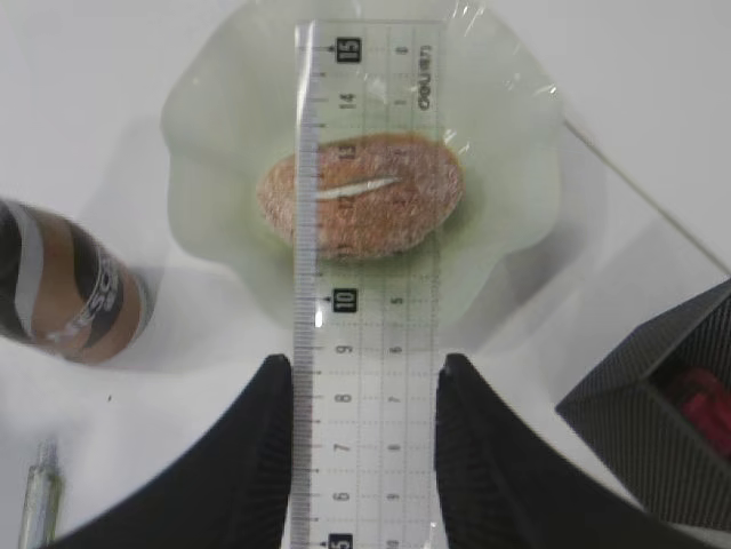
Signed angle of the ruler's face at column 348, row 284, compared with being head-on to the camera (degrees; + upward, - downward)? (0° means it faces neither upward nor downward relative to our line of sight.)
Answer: -8
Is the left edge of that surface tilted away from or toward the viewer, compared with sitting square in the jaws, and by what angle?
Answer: 1 degree toward the viewer
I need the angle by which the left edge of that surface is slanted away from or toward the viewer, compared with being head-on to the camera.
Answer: 1 degree toward the viewer
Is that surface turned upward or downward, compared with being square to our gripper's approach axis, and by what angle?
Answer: 20 degrees upward
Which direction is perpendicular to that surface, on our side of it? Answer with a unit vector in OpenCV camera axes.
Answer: [0.05, 0.11, -0.99]
